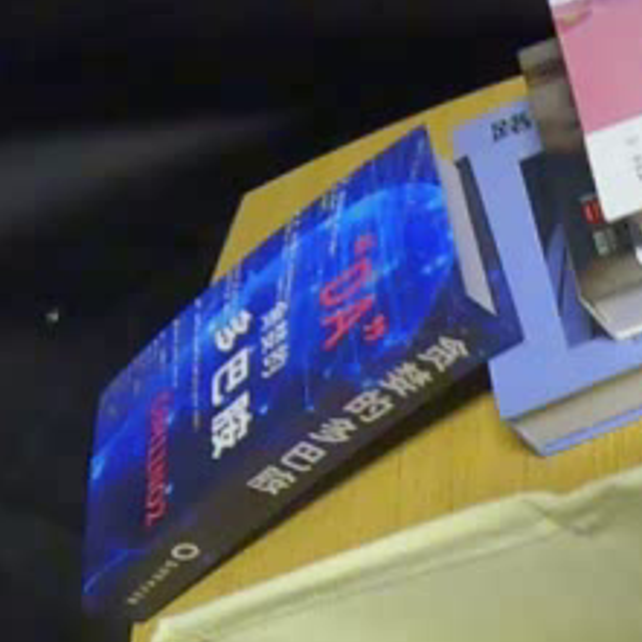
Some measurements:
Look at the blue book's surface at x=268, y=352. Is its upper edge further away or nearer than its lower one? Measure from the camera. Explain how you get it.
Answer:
Normal (right, down, forward): (-0.73, -0.48, -0.49)
Result: Further away.
